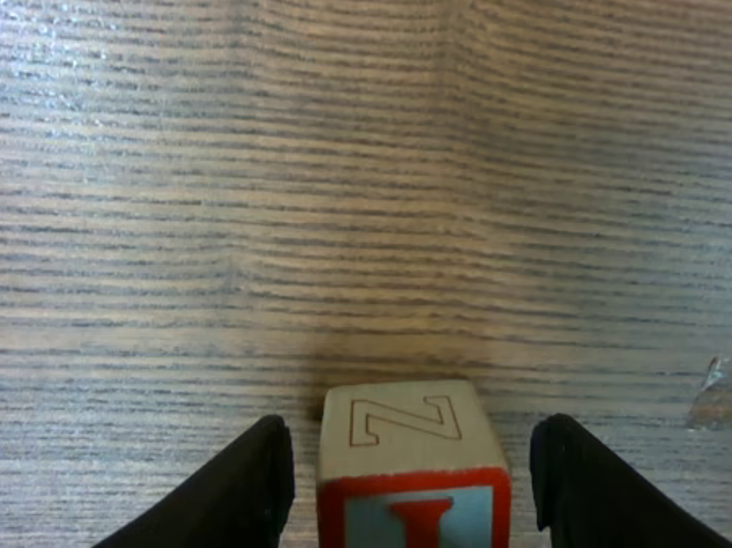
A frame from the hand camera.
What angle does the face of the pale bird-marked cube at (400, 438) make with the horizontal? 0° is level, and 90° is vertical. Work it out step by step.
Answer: Normal (right, down, forward): x=-0.03, y=-0.95, z=-0.32
Up: x=0.01, y=0.23, z=-0.97
Result: 84 degrees
